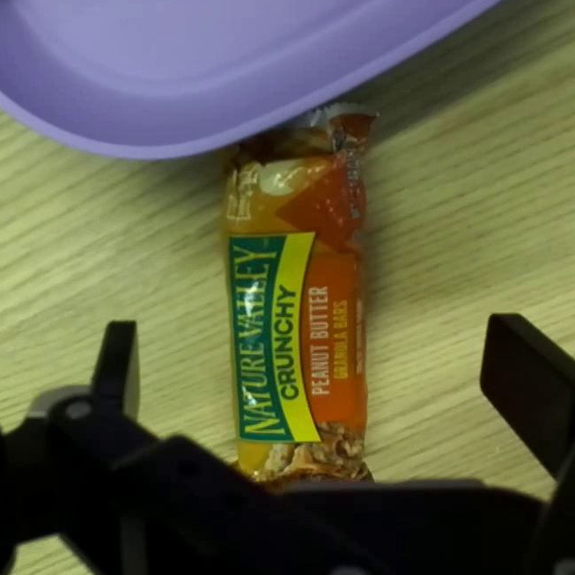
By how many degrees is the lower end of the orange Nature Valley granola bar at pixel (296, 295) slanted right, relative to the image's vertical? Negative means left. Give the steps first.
Ends: lower (302, 486); upper (290, 107)
Result: 2
